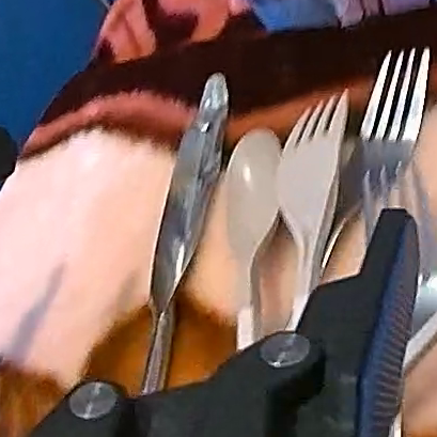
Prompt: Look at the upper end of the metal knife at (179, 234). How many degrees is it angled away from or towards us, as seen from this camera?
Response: Away by 33 deg.

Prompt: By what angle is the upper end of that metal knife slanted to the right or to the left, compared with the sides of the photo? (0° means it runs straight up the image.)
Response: Right by 13 deg.

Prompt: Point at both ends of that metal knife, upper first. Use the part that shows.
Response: (222, 74) and (148, 395)

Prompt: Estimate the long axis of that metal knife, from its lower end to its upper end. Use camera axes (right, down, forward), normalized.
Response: (0.19, -0.82, 0.54)

